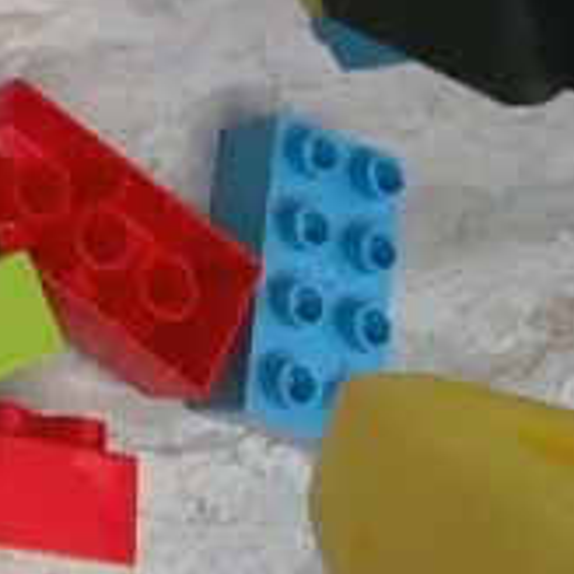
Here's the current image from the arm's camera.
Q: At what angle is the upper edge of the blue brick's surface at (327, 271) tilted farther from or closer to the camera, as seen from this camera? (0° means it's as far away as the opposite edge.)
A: 8 degrees farther
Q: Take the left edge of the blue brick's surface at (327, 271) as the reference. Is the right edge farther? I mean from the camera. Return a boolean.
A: True
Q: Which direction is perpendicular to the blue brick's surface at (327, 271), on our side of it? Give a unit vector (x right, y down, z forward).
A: (0.61, -0.09, -0.79)
